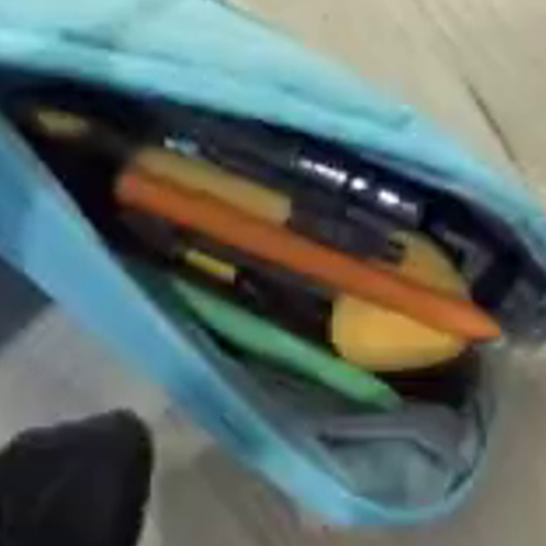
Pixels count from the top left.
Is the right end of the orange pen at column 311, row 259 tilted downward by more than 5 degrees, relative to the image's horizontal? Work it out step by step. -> Ends: right column 499, row 335; left column 117, row 180
Result: Yes.
